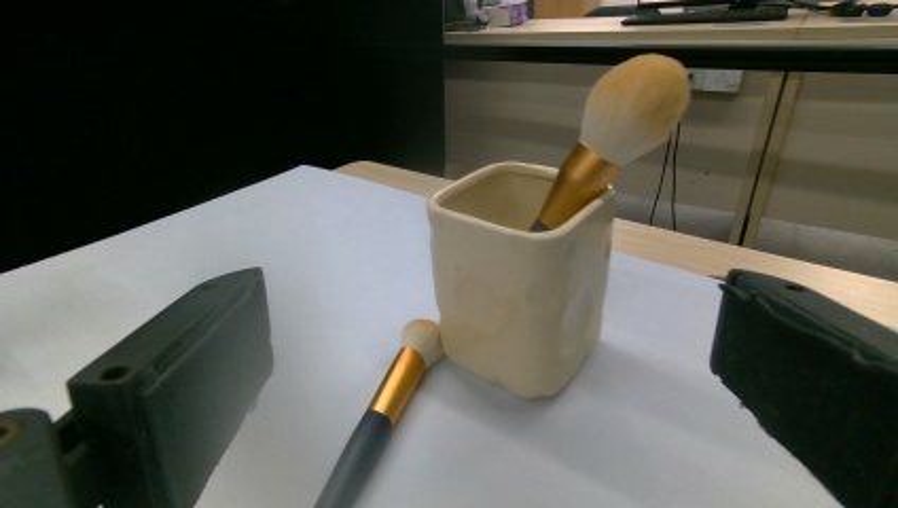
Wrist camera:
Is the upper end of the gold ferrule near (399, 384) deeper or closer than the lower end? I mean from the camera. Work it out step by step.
Ends: upper (417, 352); lower (381, 418)
Axis, lower to upper (right, down, forward): [0.34, -0.56, 0.75]
Result: Deeper
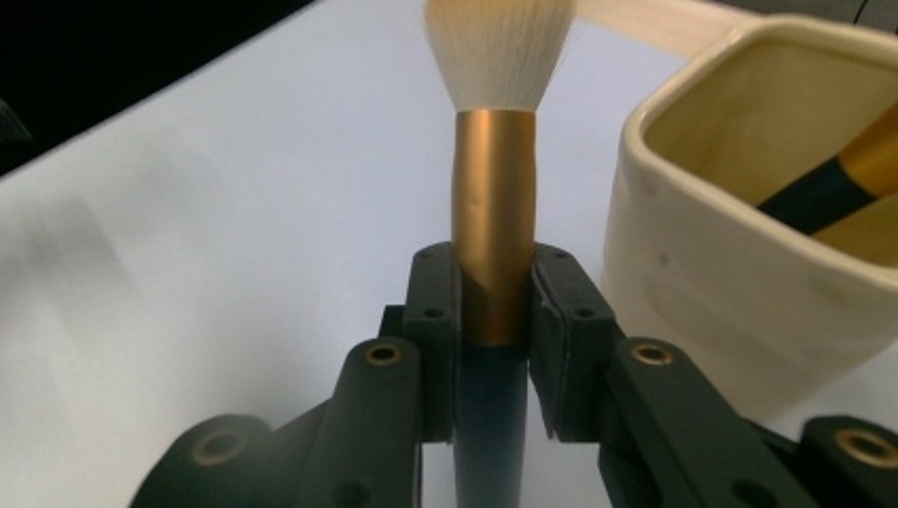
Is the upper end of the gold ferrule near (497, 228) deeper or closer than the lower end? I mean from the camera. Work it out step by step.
Ends: upper (501, 110); lower (493, 343)
Axis, lower to upper (right, down, forward): [0.00, -0.95, -0.30]
Result: Closer
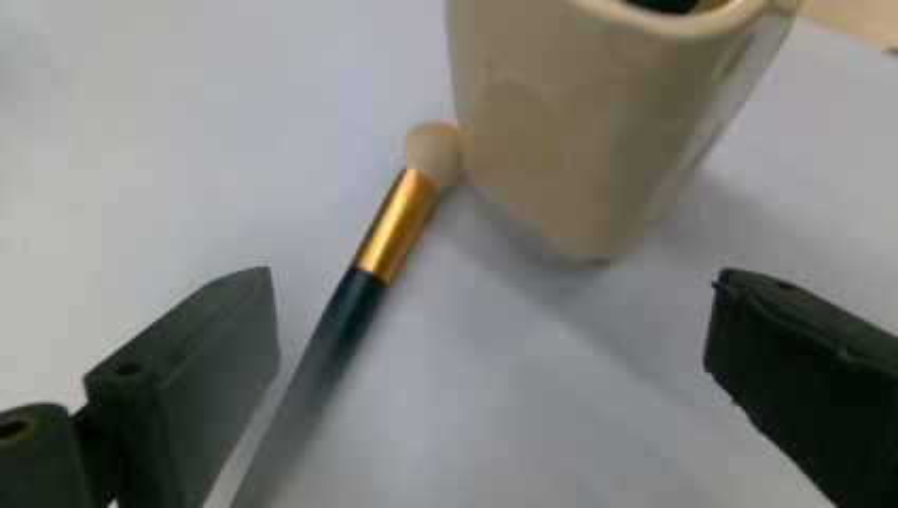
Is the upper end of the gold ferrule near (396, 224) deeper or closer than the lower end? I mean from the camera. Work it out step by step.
Ends: upper (423, 174); lower (369, 274)
Axis, lower to upper (right, down, forward): [0.41, -0.86, 0.30]
Result: Deeper
